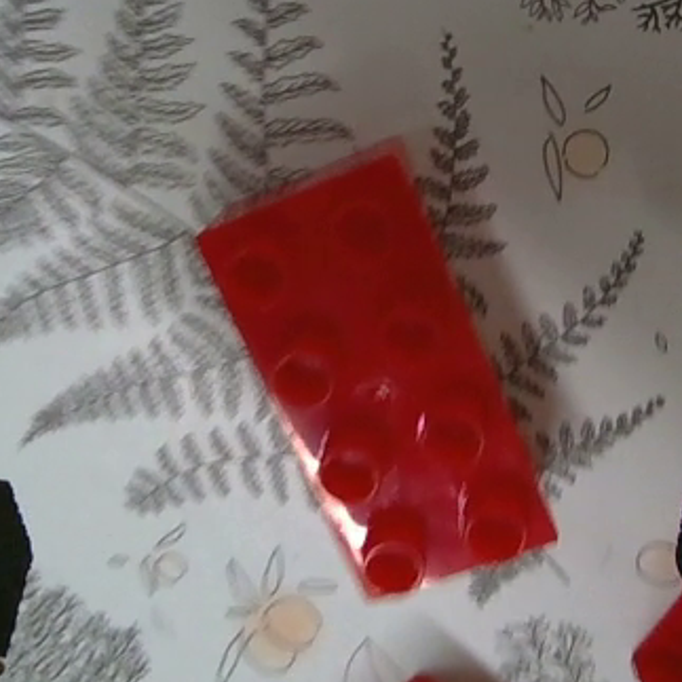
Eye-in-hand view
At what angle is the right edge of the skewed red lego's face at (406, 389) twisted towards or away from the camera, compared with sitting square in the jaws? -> 1 deg towards
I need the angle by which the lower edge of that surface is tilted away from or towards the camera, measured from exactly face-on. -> 24 deg away
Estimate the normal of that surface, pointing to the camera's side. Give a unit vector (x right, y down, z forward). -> x=-0.02, y=0.36, z=-0.93
